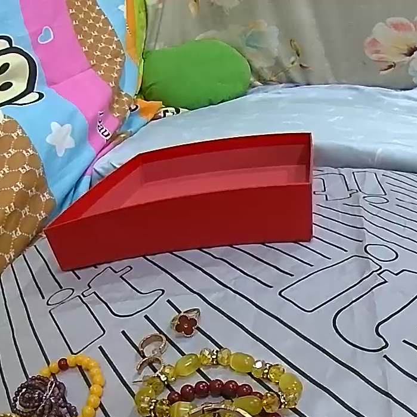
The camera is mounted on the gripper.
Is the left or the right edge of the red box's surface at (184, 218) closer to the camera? Right
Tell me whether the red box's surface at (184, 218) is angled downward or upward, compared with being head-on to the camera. Down
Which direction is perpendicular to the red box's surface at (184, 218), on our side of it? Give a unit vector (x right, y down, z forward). x=-0.21, y=0.41, z=-0.89
